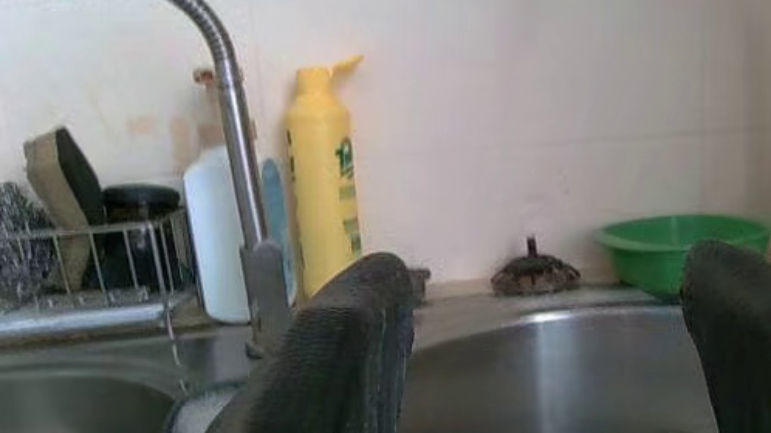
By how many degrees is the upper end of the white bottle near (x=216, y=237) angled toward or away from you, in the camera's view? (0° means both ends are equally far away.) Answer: toward me by 8 degrees
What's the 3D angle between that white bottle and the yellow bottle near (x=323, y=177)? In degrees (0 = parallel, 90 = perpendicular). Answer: 5 degrees
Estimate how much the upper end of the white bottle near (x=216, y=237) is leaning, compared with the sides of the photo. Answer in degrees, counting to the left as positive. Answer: 7
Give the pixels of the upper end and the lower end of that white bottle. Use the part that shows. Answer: (x=206, y=148) and (x=226, y=325)
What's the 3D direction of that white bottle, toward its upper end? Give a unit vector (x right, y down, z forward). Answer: (-0.07, -0.99, -0.12)
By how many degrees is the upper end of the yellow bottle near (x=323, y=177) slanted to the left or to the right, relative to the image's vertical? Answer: to the left by 6 degrees
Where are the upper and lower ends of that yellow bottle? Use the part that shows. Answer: (x=311, y=56) and (x=336, y=293)
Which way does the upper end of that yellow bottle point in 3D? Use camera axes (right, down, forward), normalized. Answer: (-0.10, -0.99, -0.05)
